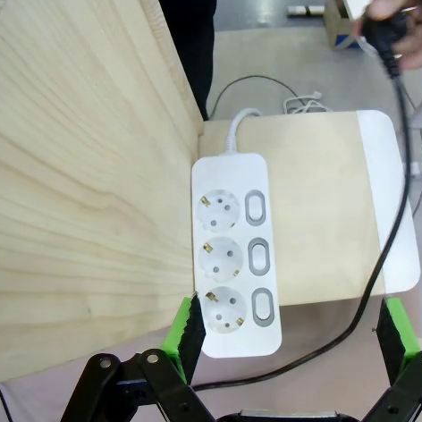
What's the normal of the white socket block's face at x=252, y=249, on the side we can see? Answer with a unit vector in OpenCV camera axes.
[-0.18, -0.24, -0.95]
